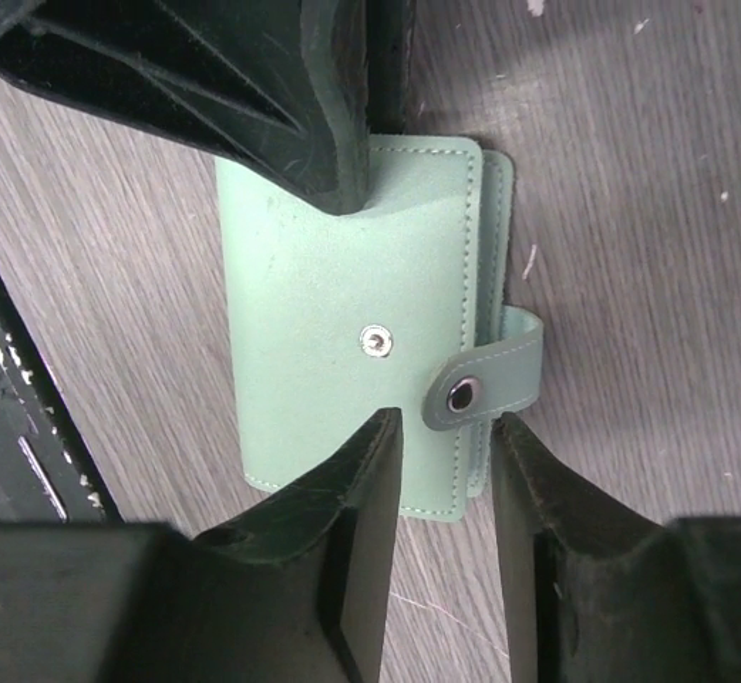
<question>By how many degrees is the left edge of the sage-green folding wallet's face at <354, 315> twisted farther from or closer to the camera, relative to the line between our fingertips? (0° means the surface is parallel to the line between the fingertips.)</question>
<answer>Farther from the camera by 13 deg.</answer>
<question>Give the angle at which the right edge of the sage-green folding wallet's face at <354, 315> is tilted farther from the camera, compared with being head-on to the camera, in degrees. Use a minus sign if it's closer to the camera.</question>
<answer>-22</answer>
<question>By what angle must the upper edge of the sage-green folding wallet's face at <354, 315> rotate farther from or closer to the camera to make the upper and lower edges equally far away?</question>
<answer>Turn it farther from the camera by 14 deg.</answer>
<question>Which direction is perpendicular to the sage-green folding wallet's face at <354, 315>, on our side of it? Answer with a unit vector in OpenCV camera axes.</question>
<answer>(-0.34, 0.27, -0.90)</answer>
